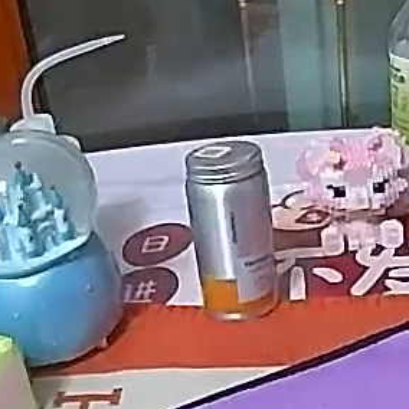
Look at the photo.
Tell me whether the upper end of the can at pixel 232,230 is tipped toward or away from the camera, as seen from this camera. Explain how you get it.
Ends: upper 222,140; lower 243,319
Axis, lower to upper (right, down, forward): x=-0.14, y=-0.94, z=-0.32
Result: Toward.

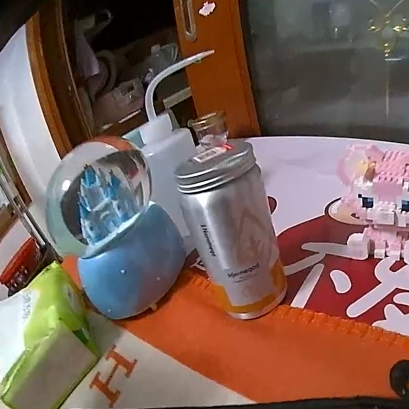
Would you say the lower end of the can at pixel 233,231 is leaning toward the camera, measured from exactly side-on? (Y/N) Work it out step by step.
Ends: lower 263,314; upper 210,147
Axis, upper to lower (right, down, forward): x=0.34, y=0.89, z=0.31
Result: N

